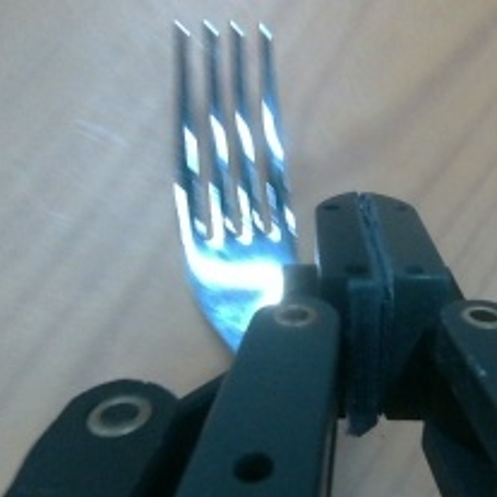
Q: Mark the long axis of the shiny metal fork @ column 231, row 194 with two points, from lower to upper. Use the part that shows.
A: column 244, row 348 and column 218, row 22
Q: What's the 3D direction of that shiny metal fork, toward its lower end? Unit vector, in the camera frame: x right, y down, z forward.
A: [0.08, 0.98, -0.20]
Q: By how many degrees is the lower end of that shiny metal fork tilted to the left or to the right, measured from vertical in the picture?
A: 5 deg to the right.
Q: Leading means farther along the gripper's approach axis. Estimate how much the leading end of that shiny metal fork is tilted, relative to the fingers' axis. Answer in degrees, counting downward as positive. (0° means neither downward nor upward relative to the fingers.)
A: -66
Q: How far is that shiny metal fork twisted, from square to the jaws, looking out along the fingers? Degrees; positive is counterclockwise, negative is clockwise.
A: 6
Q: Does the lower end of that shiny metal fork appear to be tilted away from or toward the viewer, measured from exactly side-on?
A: Toward the viewer.
